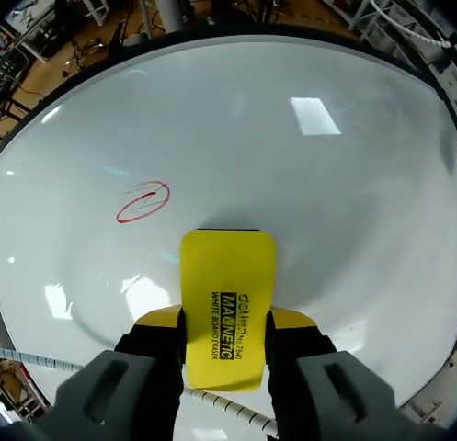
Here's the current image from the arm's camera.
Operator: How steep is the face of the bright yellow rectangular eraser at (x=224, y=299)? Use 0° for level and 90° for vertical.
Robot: 4°.
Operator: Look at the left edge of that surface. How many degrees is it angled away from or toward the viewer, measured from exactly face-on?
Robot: Away from the viewer by 1°.
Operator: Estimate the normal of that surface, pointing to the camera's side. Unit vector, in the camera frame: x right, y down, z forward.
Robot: [0.01, -0.11, -0.99]
